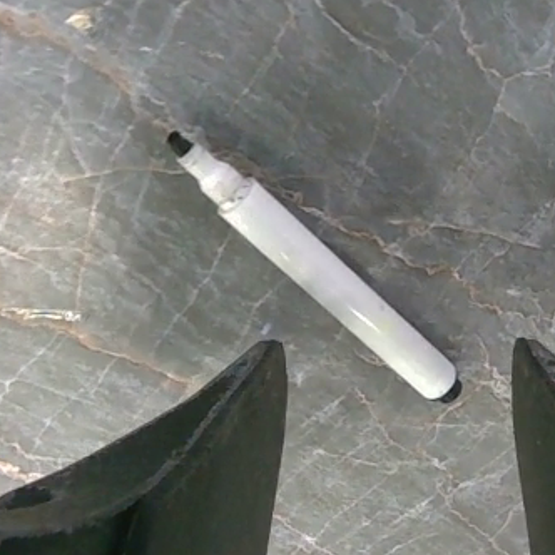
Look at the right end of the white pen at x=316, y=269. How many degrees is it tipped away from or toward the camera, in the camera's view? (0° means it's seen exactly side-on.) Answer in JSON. {"direction": "away", "degrees": 29}
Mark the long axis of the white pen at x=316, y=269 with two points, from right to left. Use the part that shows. x=456, y=398 and x=169, y=135
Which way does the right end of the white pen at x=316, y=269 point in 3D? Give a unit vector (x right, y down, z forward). [0.68, 0.60, 0.42]
